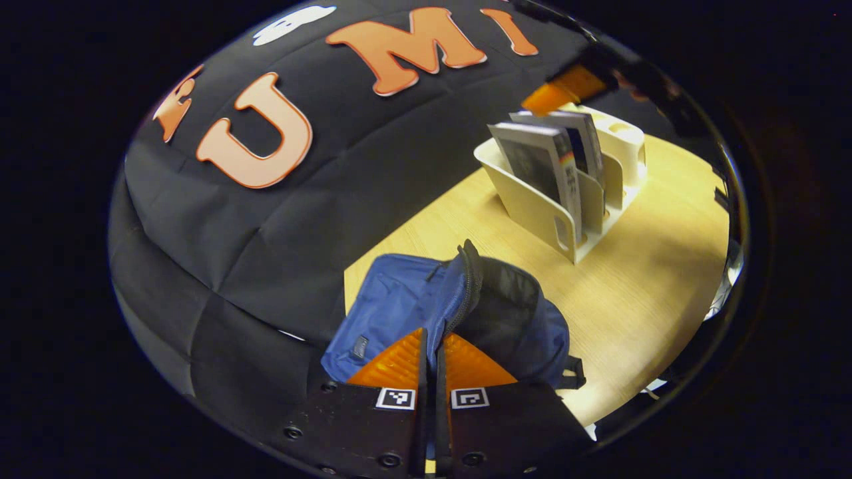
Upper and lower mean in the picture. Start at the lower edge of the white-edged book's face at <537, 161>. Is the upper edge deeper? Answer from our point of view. no
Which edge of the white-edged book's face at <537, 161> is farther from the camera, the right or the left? the left edge
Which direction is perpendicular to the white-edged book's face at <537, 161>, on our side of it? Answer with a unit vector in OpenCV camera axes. (-0.84, 0.52, 0.13)
